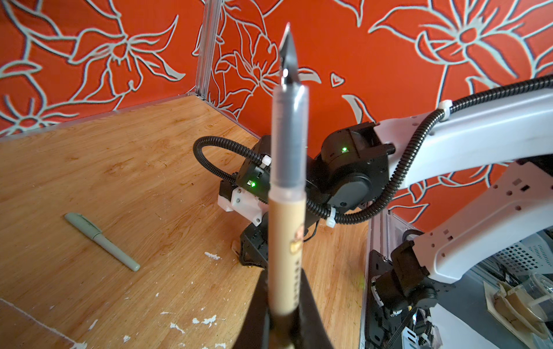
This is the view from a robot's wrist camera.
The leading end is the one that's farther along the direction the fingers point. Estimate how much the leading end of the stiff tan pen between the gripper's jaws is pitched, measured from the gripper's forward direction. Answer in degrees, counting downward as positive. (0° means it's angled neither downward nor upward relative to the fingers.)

-75

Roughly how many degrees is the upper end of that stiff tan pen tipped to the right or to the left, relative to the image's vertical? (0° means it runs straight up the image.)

2 degrees right

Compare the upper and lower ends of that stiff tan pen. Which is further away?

lower

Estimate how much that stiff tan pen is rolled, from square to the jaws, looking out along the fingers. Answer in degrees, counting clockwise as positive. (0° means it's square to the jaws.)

2

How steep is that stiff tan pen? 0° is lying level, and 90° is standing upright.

56 degrees

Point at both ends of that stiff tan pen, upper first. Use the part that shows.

column 293, row 23 and column 282, row 348

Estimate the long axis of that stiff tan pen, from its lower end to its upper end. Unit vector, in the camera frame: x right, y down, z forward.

[0.02, -0.97, -0.23]

